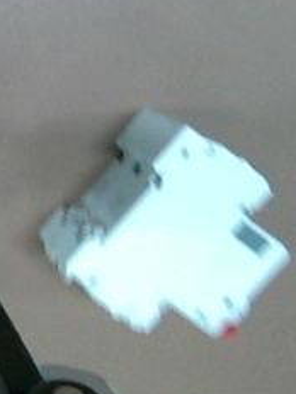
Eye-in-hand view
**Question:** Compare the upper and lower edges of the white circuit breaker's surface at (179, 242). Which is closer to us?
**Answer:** The upper edge

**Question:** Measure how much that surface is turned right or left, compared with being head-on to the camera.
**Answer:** Right by 27°

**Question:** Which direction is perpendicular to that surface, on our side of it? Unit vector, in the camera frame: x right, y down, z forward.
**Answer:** [0.40, 0.34, -0.85]

